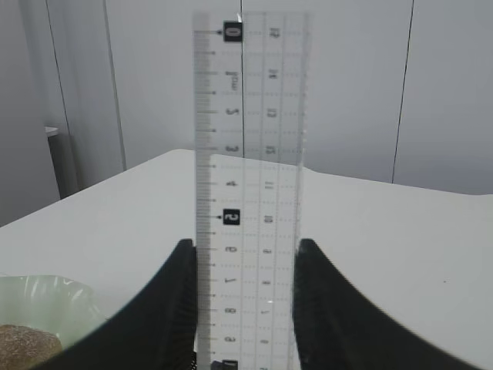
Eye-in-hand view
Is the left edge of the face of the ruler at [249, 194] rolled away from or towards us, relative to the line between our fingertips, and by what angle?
3 deg towards us

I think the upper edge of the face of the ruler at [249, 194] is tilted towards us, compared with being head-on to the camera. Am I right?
Yes

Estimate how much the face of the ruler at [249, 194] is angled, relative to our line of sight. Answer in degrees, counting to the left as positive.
-5

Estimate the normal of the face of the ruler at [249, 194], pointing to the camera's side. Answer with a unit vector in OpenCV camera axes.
(0.08, 0.25, -0.97)

